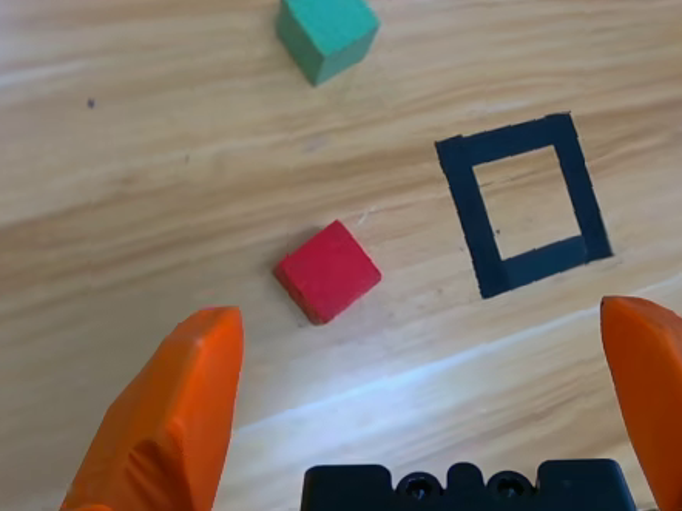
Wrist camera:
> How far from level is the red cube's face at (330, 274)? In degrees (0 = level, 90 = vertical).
2 degrees
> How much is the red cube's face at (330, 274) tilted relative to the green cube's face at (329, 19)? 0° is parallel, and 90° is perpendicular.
3 degrees
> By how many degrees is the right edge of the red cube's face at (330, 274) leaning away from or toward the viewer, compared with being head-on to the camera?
Away from the viewer by 10 degrees
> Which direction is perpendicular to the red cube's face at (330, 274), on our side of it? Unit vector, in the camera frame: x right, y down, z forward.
x=0.18, y=-0.19, z=-0.97
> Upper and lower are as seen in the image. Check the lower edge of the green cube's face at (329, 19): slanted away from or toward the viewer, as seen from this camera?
Toward the viewer
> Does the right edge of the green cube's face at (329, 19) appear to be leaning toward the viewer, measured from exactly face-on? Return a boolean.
False
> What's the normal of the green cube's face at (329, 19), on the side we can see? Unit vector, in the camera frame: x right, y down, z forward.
x=0.17, y=-0.14, z=-0.98
